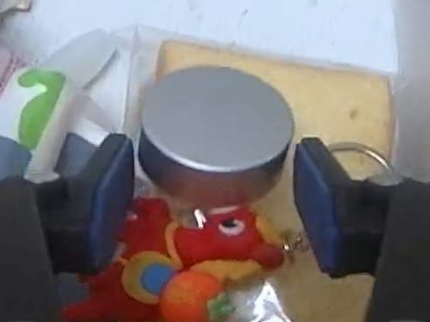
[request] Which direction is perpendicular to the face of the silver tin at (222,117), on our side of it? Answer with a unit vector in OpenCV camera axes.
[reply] [0.13, -0.56, -0.82]
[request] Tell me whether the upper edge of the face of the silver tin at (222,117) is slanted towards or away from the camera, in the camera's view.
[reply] Away from the camera
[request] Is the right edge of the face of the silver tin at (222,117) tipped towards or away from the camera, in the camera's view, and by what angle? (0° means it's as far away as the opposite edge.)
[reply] 10 degrees away from the camera
